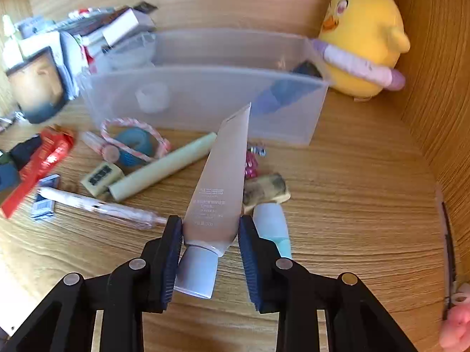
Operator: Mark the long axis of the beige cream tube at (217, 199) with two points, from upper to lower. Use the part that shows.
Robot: (242, 102) and (190, 295)
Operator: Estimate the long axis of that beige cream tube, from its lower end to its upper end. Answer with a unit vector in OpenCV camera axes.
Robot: [0.17, -0.77, 0.61]
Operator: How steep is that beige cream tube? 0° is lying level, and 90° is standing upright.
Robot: 2 degrees
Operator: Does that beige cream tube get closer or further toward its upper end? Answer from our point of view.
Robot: further
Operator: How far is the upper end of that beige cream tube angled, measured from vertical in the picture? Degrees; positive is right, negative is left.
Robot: 15
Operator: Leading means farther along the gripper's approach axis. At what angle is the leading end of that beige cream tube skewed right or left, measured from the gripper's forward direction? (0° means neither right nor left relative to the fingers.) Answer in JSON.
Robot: {"direction": "right", "degrees": 17}
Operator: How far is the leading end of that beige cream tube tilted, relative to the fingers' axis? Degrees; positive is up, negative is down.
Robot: 36
